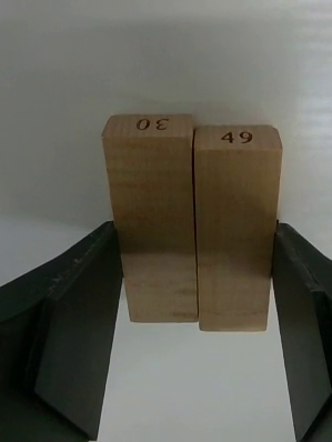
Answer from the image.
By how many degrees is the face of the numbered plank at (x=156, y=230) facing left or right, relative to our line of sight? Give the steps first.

Normal (right, down, forward): (-0.10, 0.61, -0.79)
Result: 8° left

